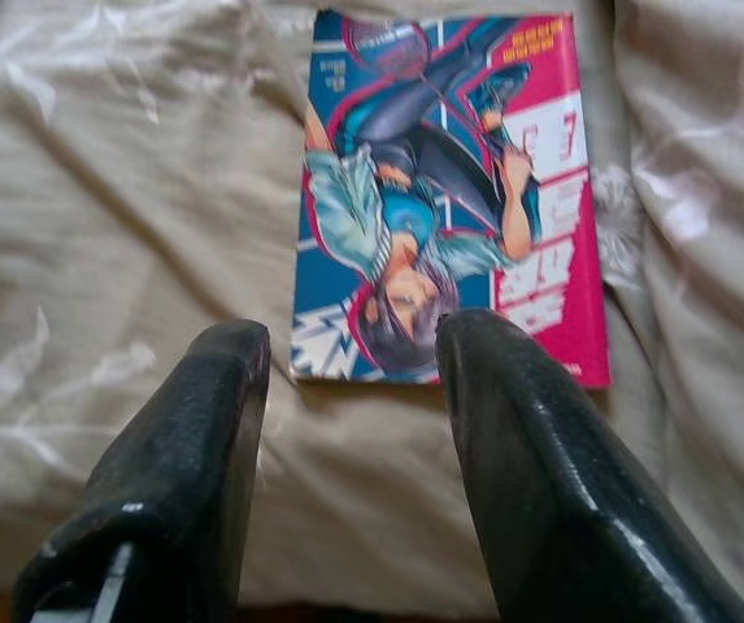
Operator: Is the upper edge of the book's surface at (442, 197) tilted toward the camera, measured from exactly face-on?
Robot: no
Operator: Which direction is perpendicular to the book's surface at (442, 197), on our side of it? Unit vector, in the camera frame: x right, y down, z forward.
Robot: x=0.01, y=-0.27, z=-0.96
